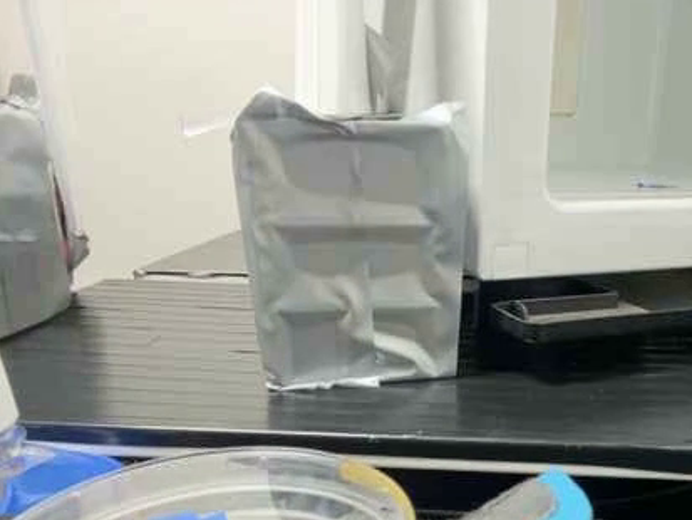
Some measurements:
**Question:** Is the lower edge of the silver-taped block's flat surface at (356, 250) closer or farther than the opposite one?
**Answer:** Farther.

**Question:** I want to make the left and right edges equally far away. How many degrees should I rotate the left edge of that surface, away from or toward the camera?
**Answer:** Turn it away from the camera by 4 degrees.

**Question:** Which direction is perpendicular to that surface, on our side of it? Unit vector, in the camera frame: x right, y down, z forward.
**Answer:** x=0.05, y=0.17, z=-0.98

